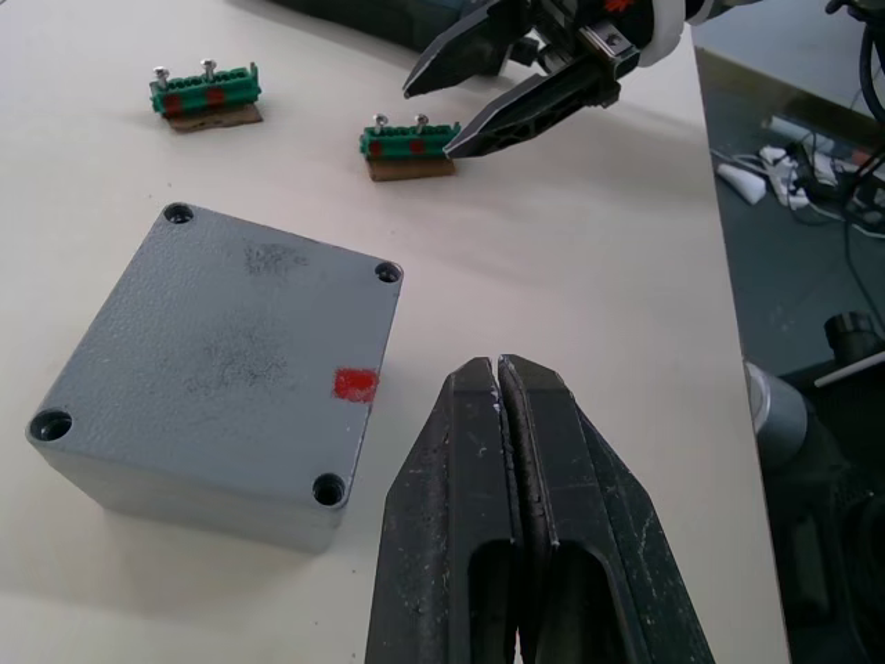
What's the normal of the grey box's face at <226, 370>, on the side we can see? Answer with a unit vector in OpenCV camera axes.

[0.26, -0.52, -0.81]

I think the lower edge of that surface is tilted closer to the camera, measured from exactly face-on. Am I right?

Yep.

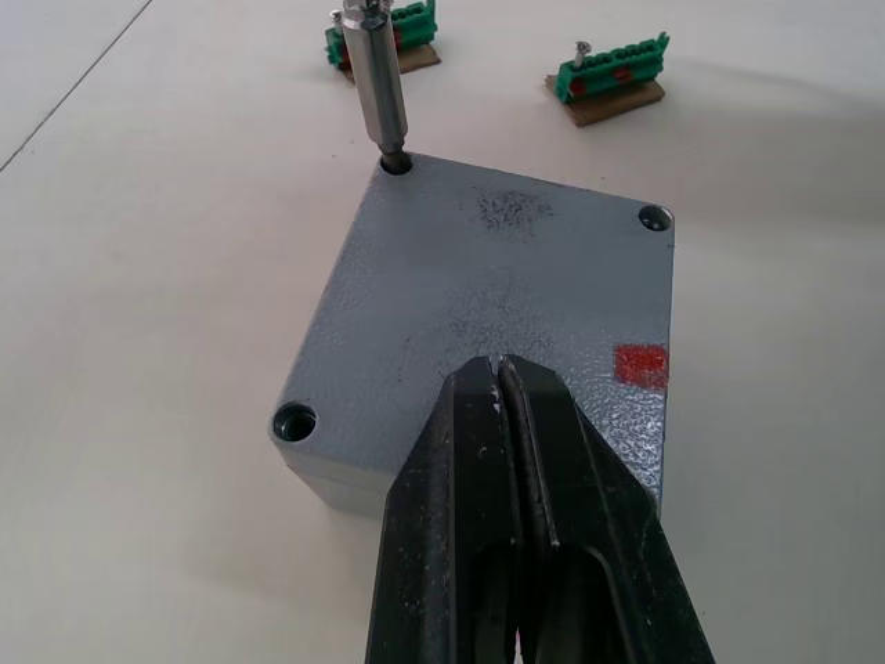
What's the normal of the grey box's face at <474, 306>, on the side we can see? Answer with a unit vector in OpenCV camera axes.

[0.06, -0.47, -0.88]

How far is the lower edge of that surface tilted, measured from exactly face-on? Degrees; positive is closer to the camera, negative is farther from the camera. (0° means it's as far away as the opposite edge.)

31

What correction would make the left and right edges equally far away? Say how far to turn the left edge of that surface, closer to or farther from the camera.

Turn it 7° farther from the camera.

